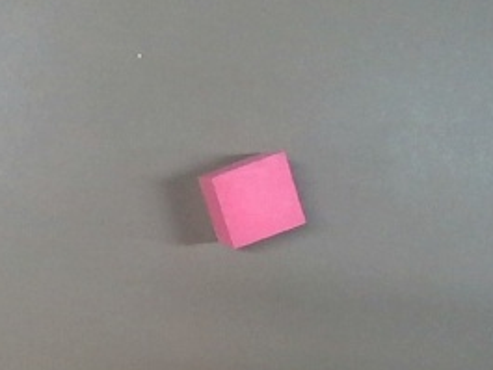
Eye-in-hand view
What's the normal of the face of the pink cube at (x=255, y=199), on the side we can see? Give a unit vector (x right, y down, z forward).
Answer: x=0.22, y=0.01, z=-0.98
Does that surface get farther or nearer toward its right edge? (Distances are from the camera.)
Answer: Farther.
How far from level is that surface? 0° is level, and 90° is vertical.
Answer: 1 degree.
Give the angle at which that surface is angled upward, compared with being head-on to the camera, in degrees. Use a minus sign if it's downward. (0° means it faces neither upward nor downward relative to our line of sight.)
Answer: -2
